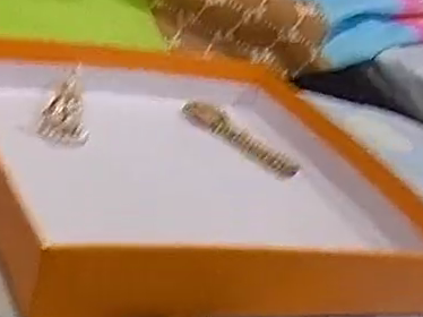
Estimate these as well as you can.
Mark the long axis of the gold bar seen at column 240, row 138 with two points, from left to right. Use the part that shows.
column 184, row 102 and column 295, row 176
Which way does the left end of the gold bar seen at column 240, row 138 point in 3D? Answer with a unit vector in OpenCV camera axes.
[-0.70, -0.49, 0.52]
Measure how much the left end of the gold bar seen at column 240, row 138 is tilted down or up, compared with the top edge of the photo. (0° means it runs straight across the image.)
up by 34 degrees
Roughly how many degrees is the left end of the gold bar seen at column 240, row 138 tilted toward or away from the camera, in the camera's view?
away from the camera by 30 degrees
